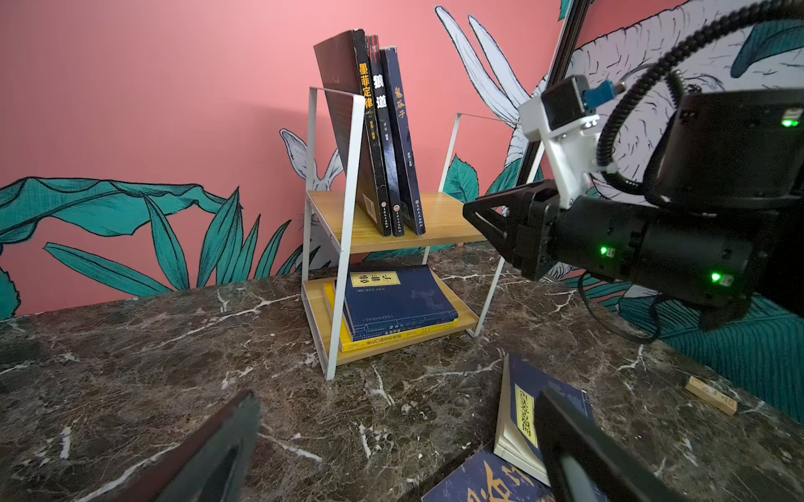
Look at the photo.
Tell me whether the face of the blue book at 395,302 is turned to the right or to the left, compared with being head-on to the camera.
Right.
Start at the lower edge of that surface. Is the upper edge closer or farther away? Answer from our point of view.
Farther away.
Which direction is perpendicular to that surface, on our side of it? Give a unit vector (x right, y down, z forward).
(0.23, -0.80, -0.55)
